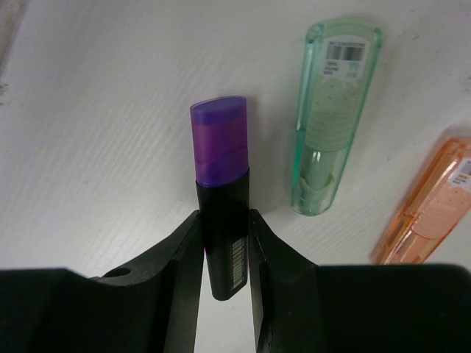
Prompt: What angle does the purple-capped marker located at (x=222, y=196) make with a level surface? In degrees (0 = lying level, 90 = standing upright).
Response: 1°.

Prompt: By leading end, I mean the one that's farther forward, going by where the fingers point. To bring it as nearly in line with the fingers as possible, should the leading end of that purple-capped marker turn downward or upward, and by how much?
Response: Turn it 69° down.

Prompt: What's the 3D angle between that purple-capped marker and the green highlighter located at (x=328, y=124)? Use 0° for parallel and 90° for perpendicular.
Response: 4°.

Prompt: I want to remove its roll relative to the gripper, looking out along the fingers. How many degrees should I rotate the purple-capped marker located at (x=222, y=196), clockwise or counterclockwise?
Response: Turn it 1° CW.

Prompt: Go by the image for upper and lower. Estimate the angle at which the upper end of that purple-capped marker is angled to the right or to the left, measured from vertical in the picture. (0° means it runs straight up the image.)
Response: 4° left.

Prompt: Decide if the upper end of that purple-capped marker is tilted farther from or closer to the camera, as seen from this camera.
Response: Closer.

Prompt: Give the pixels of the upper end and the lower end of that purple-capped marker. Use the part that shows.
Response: (x=216, y=97) and (x=229, y=299)

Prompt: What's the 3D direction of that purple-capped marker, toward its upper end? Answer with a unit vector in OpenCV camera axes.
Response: x=-0.03, y=-0.88, z=-0.47

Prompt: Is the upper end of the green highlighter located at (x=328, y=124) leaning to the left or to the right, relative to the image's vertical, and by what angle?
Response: 11° right.

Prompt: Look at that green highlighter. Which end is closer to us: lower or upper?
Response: Upper.

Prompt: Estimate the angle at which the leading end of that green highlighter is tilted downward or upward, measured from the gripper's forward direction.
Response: 70° up.

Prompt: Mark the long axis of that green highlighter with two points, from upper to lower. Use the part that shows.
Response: (x=347, y=19) and (x=310, y=216)

